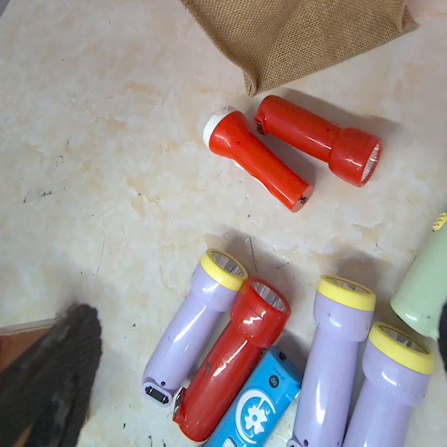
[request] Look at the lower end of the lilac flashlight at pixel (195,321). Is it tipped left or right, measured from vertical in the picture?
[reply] Left.
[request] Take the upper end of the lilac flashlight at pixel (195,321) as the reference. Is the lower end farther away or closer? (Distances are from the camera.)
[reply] Farther away.
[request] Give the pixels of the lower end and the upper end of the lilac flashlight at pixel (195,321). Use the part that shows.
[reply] (150,398) and (232,256)
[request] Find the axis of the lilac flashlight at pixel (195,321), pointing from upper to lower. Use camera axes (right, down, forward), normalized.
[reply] (-0.51, 0.81, 0.28)
